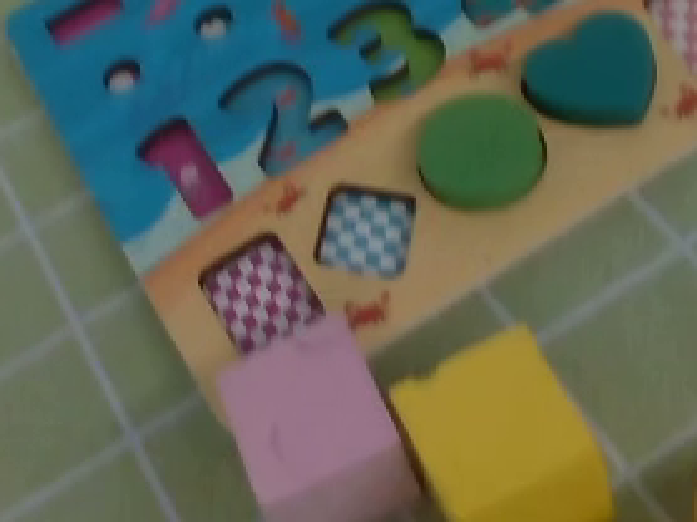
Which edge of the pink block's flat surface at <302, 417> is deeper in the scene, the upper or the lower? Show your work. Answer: Normal (right, down, forward): x=-0.22, y=-0.49, z=-0.85
Result: Upper
